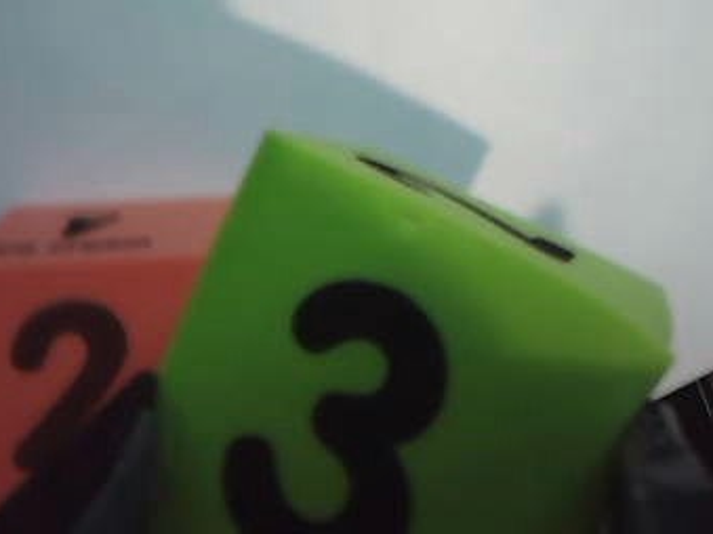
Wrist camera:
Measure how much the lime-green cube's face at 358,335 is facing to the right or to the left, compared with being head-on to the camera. Left by 16 degrees
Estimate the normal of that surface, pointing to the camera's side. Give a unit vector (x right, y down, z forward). [-0.29, -0.04, -0.96]
